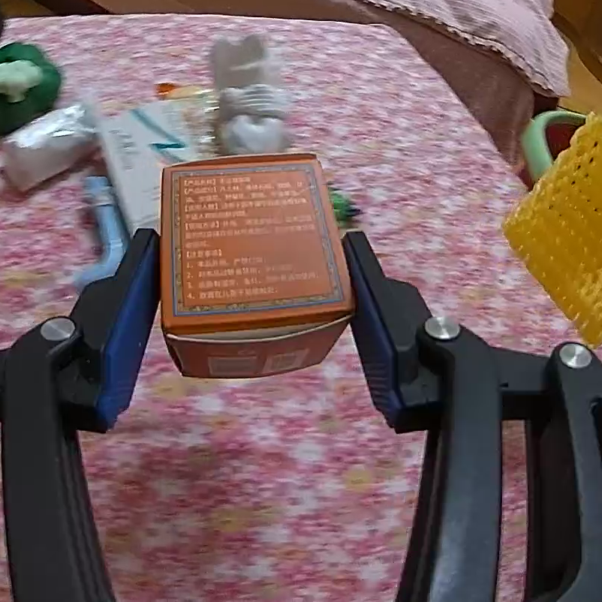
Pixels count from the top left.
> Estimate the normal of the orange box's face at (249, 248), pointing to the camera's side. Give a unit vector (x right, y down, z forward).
x=0.08, y=-0.37, z=-0.93
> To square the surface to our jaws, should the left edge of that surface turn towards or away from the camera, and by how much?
Turn it 1° towards the camera
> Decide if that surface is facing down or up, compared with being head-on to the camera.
Up
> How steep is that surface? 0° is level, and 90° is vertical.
12°
